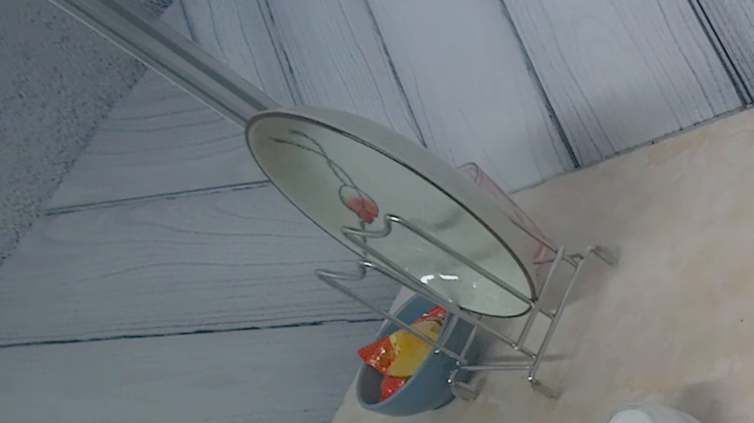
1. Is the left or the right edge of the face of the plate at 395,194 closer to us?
the right edge
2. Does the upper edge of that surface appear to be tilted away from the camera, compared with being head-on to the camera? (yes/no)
no
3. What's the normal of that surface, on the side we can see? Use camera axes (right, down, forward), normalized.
[-0.57, 0.69, -0.44]
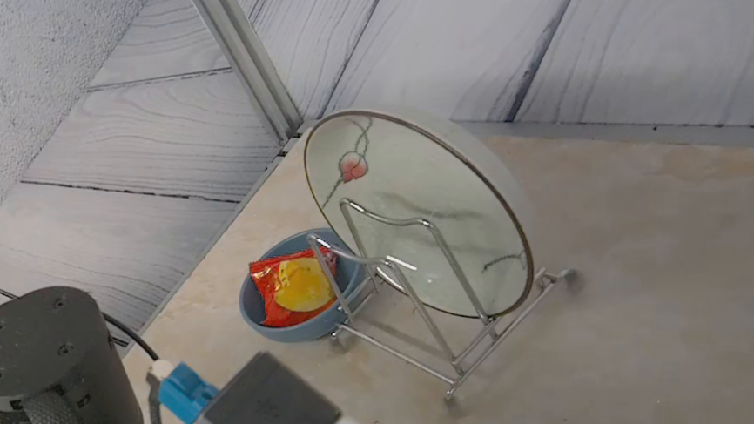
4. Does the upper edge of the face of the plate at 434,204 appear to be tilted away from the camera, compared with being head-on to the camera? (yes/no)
no
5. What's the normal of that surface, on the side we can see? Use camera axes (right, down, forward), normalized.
[-0.63, 0.60, -0.50]
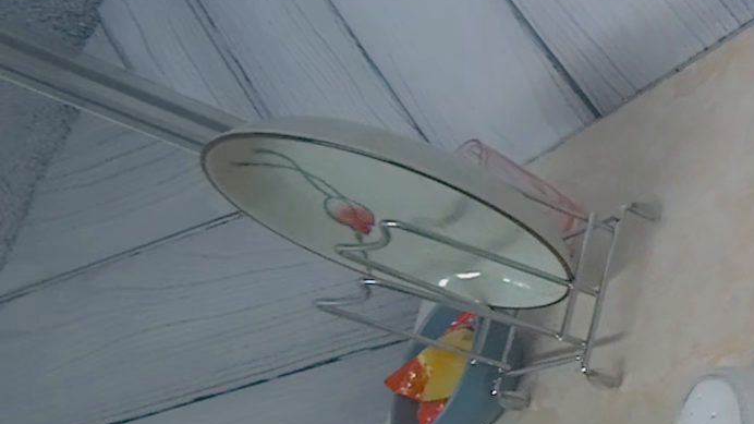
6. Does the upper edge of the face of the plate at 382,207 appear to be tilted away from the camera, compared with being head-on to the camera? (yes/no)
no
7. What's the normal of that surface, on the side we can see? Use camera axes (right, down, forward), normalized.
[-0.38, 0.82, -0.43]
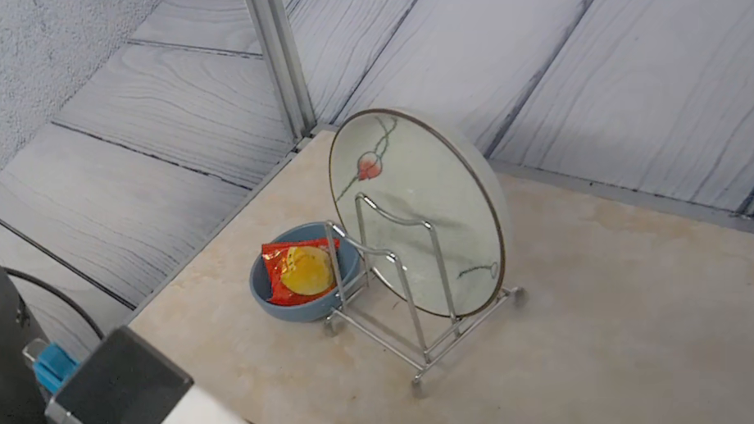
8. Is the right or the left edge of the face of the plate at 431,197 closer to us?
the right edge
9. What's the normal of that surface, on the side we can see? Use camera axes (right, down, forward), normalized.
[-0.68, 0.48, -0.56]
